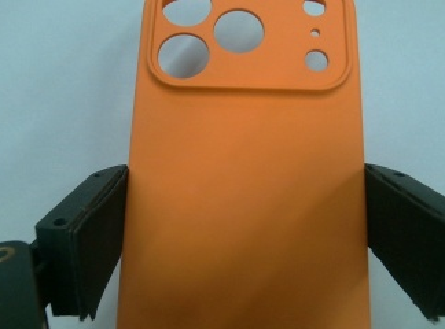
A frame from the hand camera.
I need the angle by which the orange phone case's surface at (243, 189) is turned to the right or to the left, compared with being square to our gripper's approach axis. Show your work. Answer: Normal (right, down, forward): x=0.02, y=-0.15, z=-0.99
Fingers: x=-0.03, y=-0.30, z=0.95
Result: 1° to the left
